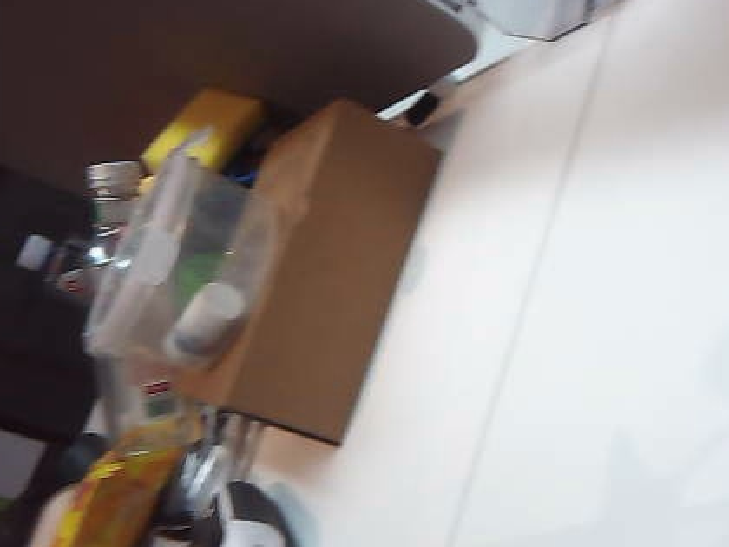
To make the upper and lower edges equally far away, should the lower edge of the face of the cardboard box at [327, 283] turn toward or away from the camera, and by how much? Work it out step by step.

Normal (right, down, forward): x=0.41, y=-0.07, z=-0.91
Result: turn it 4 degrees away from the camera

